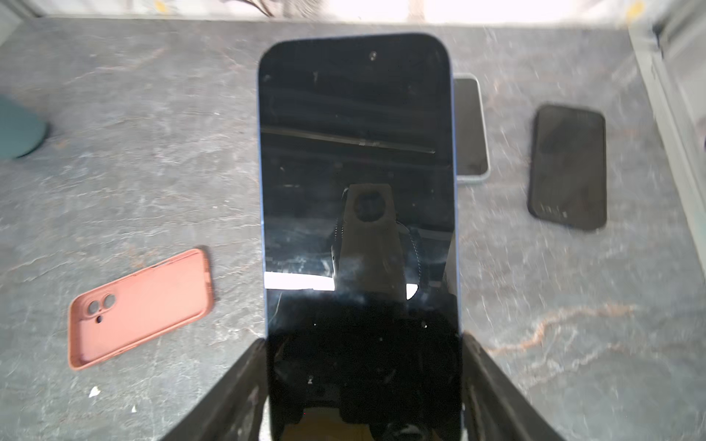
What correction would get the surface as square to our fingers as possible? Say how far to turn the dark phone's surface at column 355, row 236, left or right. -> turn it 4 degrees right
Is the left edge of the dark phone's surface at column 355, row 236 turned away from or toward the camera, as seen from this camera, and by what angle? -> 5 degrees away from the camera
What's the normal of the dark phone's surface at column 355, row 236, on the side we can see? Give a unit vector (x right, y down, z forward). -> [-0.09, 0.06, -0.99]
